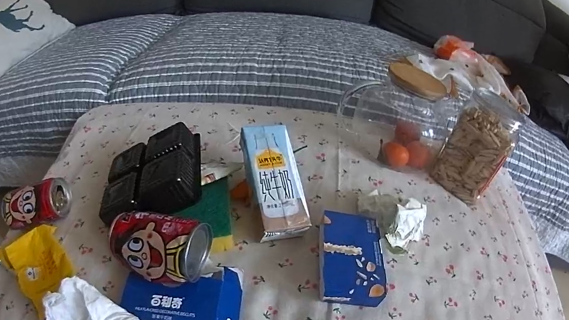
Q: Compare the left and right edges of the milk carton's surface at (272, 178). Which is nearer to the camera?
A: left
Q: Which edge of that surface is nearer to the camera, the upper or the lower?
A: lower
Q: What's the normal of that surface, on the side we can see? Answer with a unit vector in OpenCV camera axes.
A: (0.18, -0.51, -0.84)
